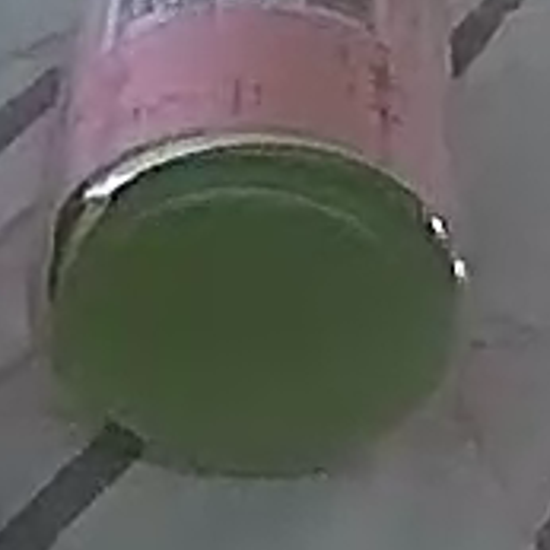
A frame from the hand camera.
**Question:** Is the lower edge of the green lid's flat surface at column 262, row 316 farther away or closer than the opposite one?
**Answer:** Farther away.

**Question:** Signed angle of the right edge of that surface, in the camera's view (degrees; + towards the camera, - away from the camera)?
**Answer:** 1

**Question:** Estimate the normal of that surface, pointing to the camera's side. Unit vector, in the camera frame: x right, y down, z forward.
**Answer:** (0.00, 0.64, -0.77)

